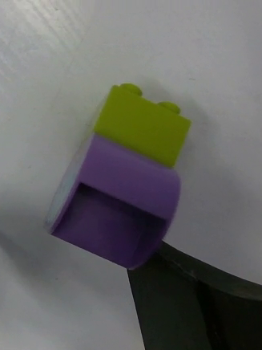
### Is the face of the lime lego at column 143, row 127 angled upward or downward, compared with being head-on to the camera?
Upward

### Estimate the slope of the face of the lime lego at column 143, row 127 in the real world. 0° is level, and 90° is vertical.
22 degrees

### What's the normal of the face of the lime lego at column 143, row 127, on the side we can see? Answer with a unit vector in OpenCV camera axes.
x=0.06, y=-0.07, z=-1.00

